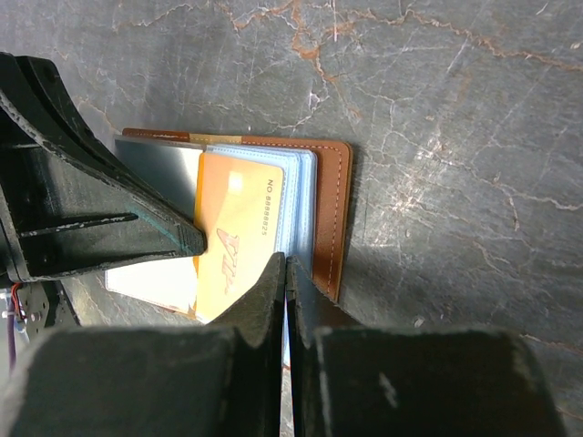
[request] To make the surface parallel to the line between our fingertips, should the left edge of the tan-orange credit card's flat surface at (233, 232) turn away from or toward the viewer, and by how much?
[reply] turn it 37 degrees toward the viewer
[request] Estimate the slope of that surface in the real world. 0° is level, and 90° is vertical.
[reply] 3 degrees
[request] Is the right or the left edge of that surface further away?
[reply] left
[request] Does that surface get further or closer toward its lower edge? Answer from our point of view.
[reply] further
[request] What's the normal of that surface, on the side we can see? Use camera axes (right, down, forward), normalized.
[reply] x=-0.60, y=0.08, z=-0.80
